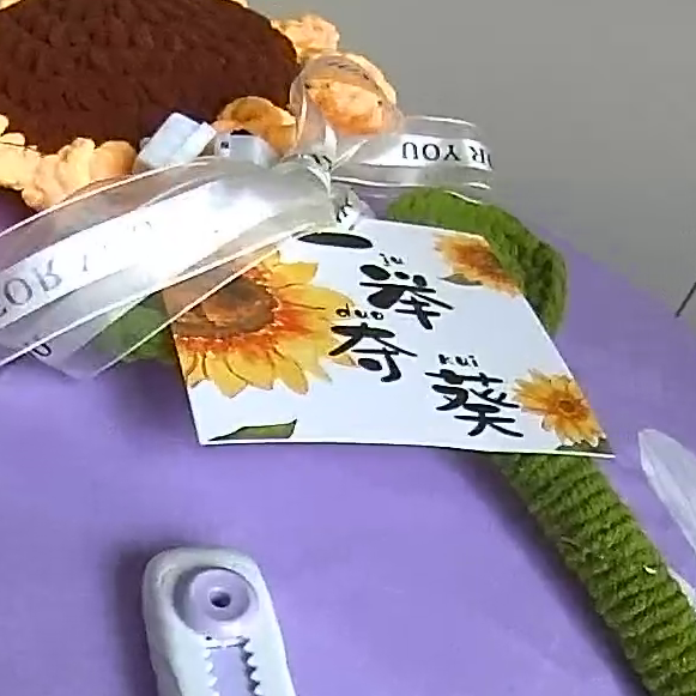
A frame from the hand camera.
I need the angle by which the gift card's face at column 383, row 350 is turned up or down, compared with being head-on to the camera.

47 degrees up

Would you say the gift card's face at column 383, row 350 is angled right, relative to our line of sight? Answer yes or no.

Yes

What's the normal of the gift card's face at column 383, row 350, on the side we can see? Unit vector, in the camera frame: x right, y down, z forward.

(0.28, -0.70, -0.66)

